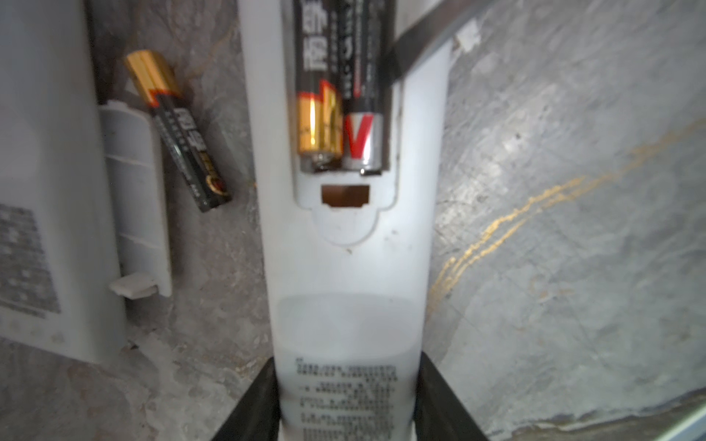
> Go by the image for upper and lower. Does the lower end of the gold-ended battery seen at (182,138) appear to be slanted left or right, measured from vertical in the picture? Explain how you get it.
Ends: lower (215,207); upper (139,50)
Result: Right
